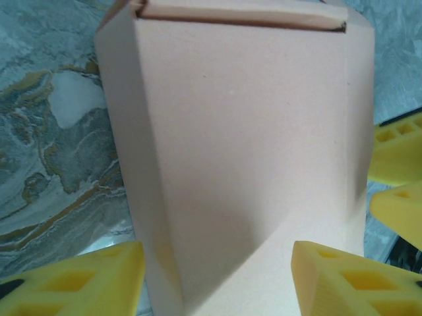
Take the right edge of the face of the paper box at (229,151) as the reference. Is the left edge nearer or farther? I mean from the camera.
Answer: nearer
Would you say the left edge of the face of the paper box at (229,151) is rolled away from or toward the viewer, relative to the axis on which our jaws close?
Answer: toward
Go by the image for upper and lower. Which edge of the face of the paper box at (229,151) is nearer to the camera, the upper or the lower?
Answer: upper
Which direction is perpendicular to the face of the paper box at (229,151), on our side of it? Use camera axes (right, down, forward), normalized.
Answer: (0.56, 0.14, -0.82)
